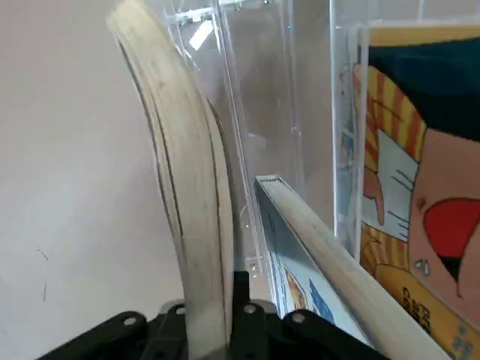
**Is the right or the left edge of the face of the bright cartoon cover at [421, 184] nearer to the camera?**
Right

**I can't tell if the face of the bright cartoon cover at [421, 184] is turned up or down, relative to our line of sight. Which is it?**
Down

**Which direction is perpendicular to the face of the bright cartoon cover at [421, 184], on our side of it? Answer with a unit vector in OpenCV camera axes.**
x=-0.97, y=0.22, z=-0.09

